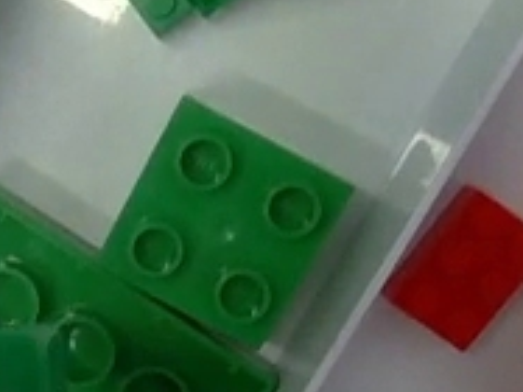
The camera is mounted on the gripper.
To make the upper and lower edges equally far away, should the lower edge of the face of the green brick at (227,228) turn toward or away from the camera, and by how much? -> turn it 5° toward the camera
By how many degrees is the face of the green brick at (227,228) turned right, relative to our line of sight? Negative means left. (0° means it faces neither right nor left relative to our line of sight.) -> 2
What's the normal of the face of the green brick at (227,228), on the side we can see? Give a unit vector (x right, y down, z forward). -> [0.06, 0.06, -1.00]
